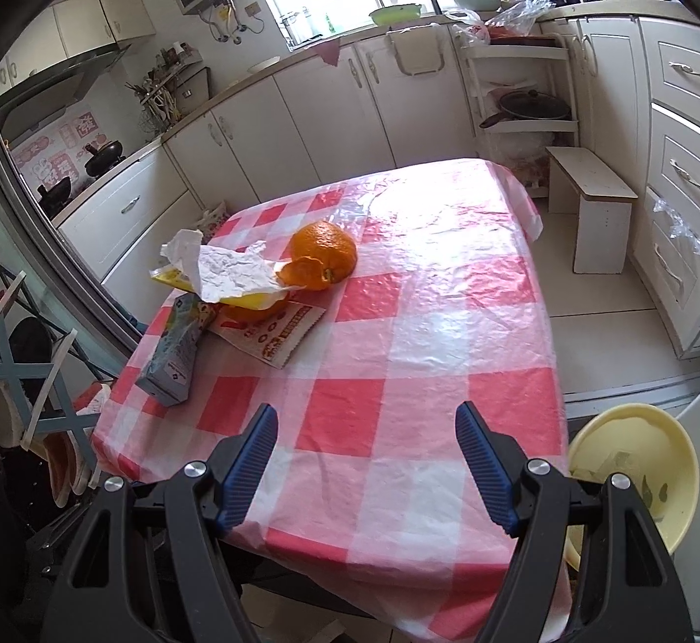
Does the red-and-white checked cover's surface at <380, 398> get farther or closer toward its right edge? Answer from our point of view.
closer
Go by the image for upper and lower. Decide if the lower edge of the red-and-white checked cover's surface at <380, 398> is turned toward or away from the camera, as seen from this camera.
toward the camera
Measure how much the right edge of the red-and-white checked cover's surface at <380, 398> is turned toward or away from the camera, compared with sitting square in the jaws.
18° toward the camera
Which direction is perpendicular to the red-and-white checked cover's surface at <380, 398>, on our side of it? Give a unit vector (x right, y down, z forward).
x=-0.35, y=-0.66, z=-0.67
